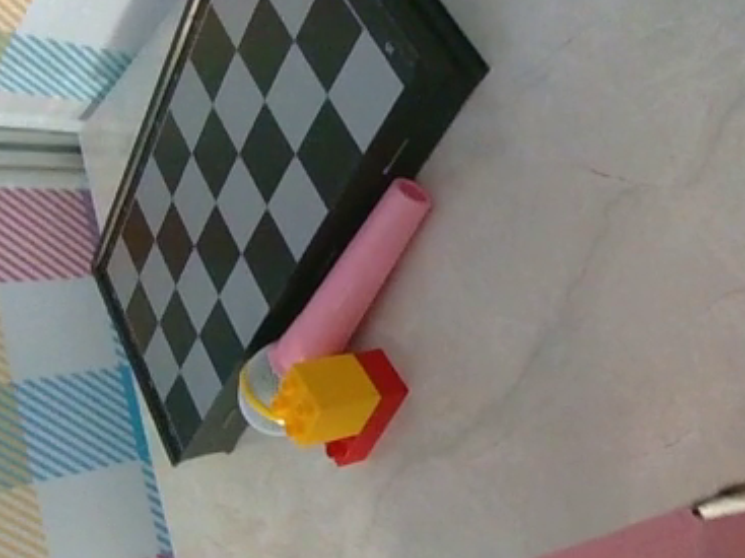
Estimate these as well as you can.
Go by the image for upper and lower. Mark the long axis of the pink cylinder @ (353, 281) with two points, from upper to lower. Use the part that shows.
(419, 186) and (286, 378)
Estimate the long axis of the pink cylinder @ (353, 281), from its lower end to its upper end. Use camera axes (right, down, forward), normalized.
(0.51, -0.72, -0.47)
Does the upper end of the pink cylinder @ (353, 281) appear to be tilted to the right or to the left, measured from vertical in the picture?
to the right
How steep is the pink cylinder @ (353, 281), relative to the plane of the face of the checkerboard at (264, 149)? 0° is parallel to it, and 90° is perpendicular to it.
9 deg
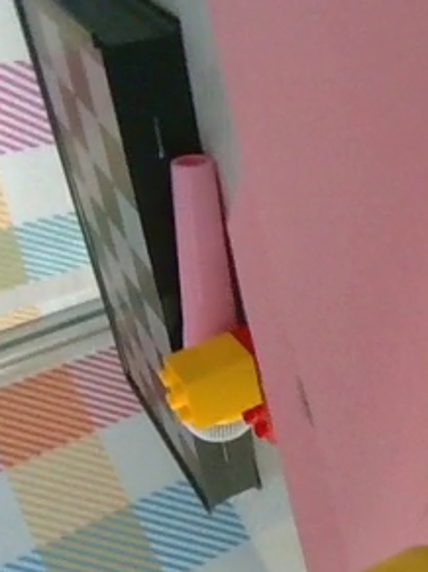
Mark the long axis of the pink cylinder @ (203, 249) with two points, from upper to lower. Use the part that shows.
(193, 154) and (213, 342)
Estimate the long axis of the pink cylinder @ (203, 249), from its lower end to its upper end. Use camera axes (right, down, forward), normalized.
(-0.09, -0.89, -0.44)
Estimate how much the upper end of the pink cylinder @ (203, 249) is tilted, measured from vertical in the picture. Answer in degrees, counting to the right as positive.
-6
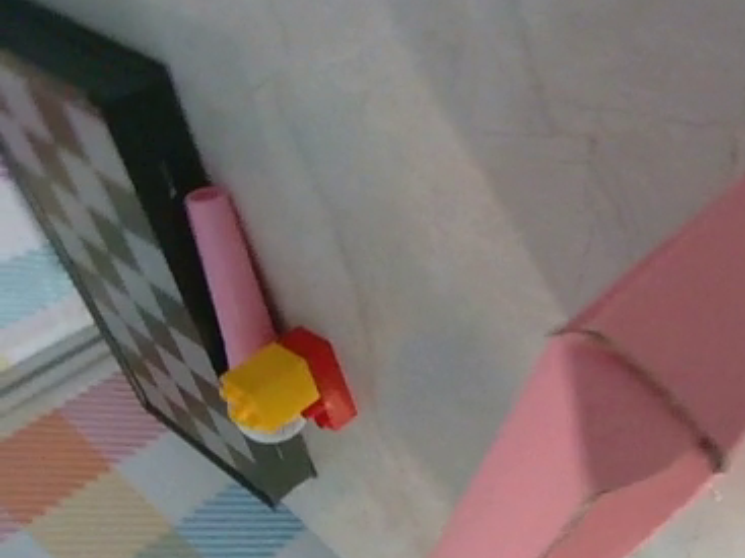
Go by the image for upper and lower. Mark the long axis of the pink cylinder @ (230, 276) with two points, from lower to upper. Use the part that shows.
(257, 360) and (203, 188)
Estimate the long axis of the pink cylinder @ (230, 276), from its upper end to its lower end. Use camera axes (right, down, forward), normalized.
(0.16, 0.86, 0.48)
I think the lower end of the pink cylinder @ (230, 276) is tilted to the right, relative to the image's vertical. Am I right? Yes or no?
yes
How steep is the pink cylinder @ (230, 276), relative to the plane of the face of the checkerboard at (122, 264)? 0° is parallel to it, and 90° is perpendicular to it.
6 deg
